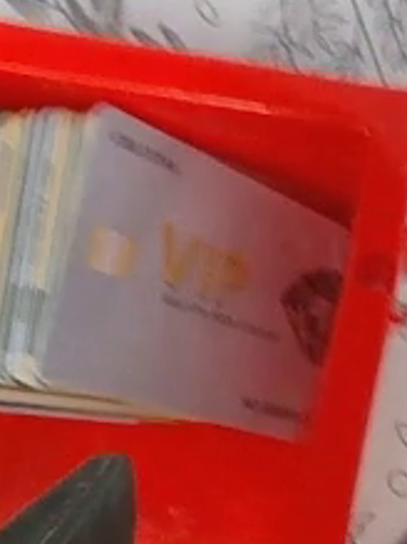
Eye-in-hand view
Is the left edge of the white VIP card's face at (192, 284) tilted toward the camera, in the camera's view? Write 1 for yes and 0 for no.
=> 1
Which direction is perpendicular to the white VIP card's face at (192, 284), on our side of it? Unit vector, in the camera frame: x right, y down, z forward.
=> (0.69, 0.05, -0.72)
